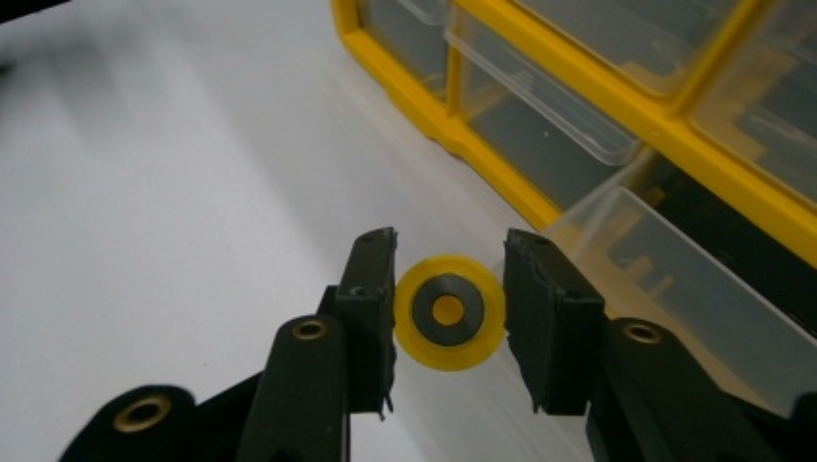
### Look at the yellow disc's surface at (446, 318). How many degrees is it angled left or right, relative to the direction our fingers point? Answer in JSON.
{"direction": "left", "degrees": 2}

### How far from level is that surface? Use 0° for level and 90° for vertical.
21°

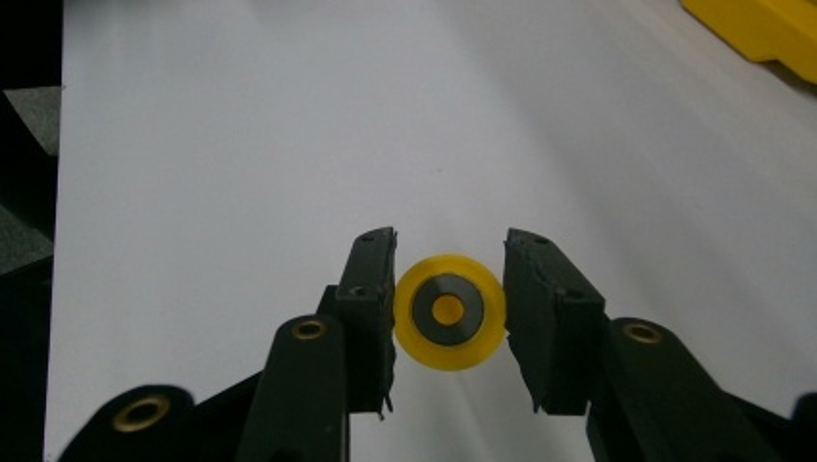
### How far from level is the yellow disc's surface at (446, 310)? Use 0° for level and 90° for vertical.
11°

